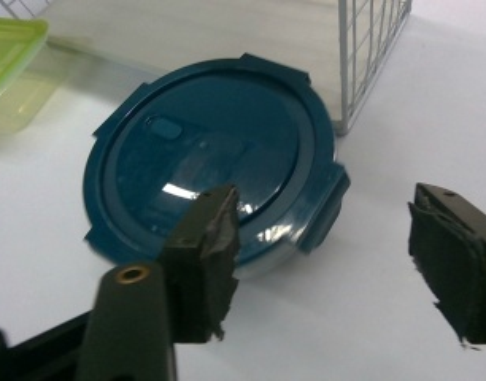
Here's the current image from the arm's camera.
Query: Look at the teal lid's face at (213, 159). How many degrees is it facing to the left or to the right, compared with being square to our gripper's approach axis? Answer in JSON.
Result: {"direction": "left", "degrees": 10}
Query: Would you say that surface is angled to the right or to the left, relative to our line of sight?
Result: Left
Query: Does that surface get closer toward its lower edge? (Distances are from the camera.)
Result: Yes
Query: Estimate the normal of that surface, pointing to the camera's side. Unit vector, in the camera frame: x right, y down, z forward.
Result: [-0.25, -0.45, -0.86]
